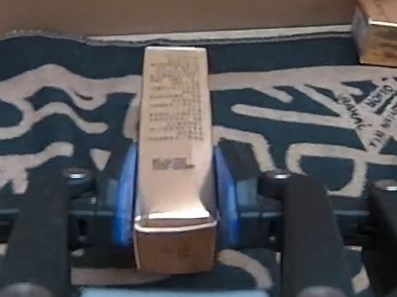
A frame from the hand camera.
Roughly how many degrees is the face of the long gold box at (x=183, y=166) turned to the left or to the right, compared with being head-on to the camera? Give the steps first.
Normal (right, down, forward): (0.03, -0.65, -0.76)
Result: 0°
